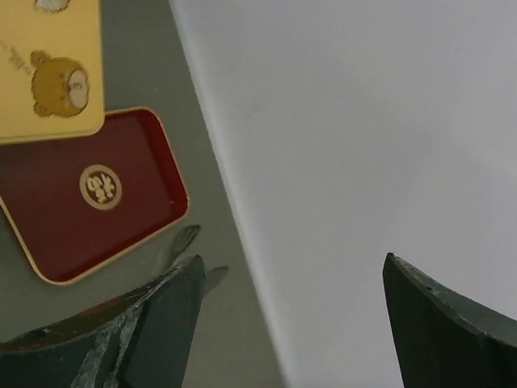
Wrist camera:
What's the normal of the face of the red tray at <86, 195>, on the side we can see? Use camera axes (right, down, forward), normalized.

[0.83, -0.16, -0.53]

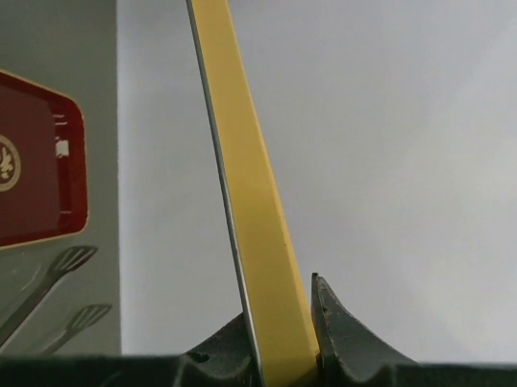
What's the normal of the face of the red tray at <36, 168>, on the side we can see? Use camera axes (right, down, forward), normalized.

[0.99, 0.00, -0.13]

